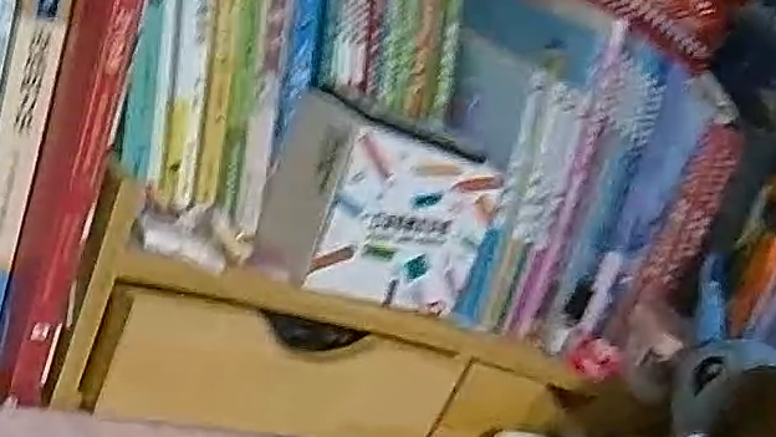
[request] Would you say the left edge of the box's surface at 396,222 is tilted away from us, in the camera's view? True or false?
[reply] False.
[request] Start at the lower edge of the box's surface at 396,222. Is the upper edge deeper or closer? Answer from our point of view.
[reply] Closer.
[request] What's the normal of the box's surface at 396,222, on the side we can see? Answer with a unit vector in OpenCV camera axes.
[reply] [0.57, 0.41, -0.71]
